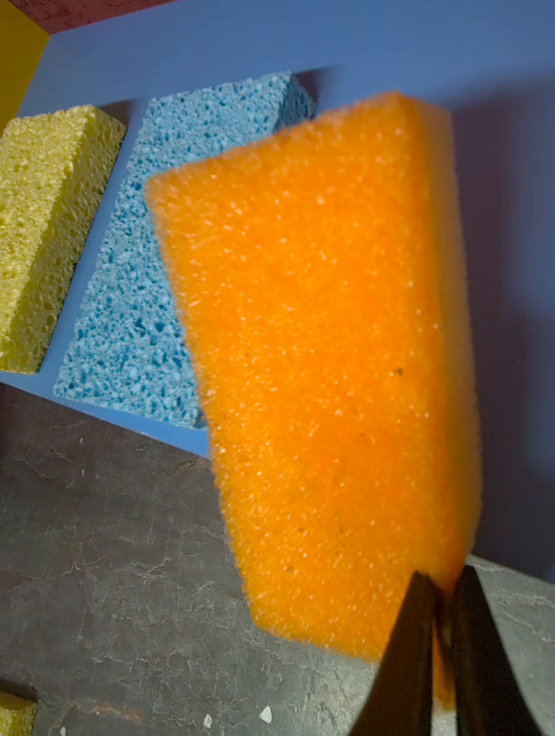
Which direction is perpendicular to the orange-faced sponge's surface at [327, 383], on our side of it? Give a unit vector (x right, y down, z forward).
(-0.67, 0.15, -0.72)

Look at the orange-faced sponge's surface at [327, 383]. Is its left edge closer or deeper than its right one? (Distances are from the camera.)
Deeper

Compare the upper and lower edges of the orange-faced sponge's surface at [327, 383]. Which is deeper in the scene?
The lower edge

